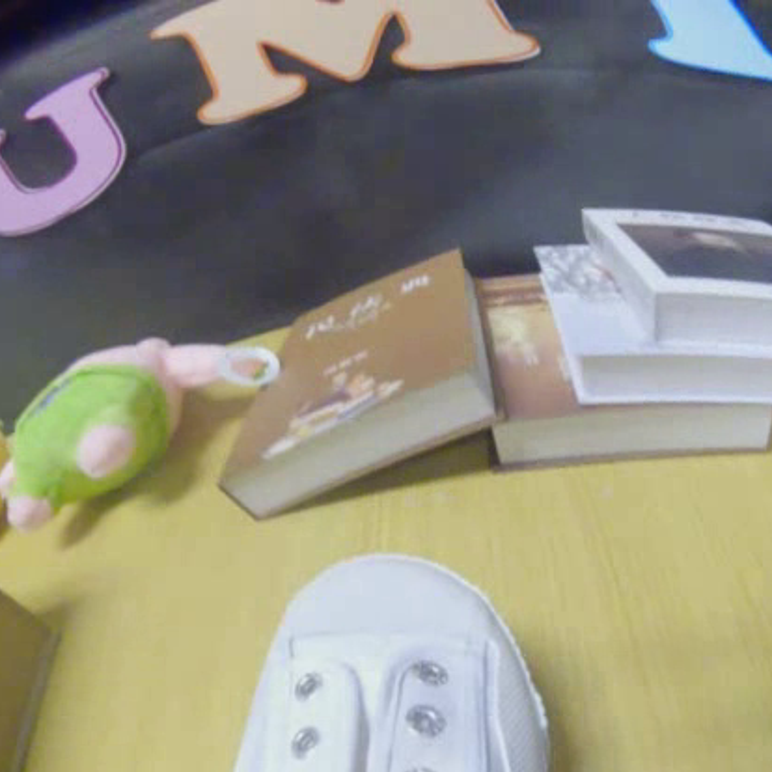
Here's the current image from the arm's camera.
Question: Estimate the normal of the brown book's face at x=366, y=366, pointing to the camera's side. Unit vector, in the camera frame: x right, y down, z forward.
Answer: (-0.51, -0.75, -0.42)

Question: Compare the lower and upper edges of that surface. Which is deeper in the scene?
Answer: the upper edge

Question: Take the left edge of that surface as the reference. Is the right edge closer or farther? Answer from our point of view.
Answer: closer

